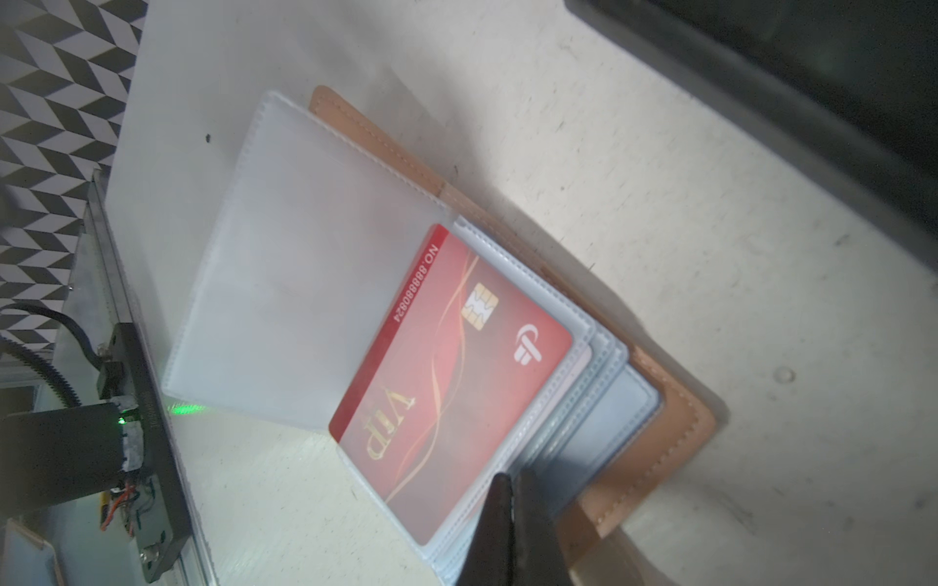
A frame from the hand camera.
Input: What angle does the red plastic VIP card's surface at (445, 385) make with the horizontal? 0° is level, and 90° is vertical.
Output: 3 degrees.
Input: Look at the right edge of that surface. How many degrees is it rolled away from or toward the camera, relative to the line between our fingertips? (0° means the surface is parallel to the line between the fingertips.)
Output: Toward by 27 degrees.
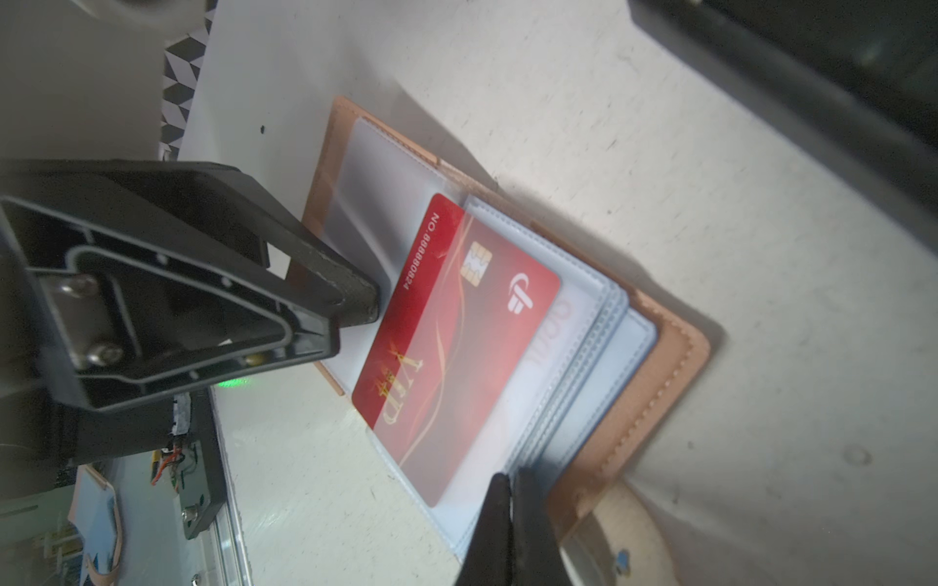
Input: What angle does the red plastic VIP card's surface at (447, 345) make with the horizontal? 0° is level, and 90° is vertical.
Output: 2 degrees.
